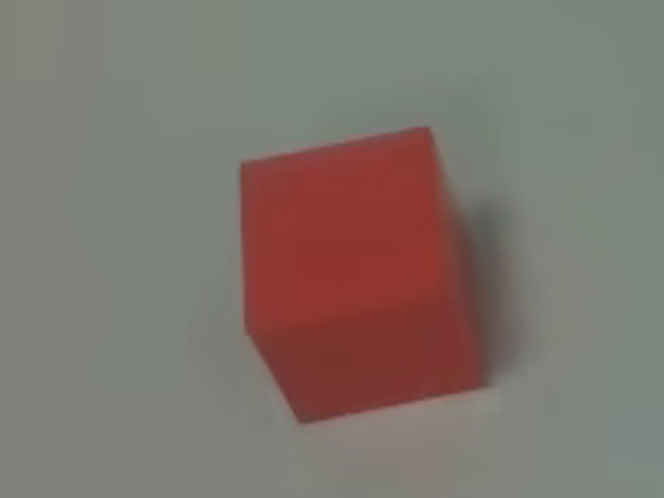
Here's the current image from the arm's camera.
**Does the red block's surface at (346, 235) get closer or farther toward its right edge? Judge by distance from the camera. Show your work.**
Normal (right, down, forward): (-0.22, -0.48, -0.85)
Result: Closer.

